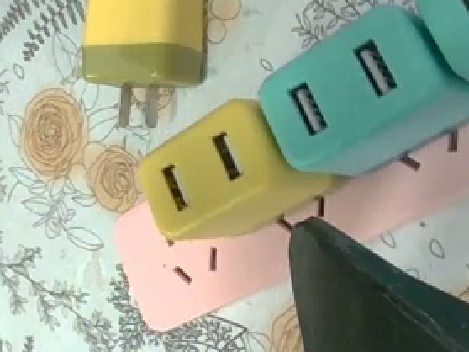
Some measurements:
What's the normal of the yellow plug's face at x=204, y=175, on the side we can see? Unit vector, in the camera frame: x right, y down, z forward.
[-0.51, 0.02, -0.86]
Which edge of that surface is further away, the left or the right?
The left edge
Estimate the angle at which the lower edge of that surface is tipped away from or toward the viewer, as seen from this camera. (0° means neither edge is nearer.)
2° away from the viewer
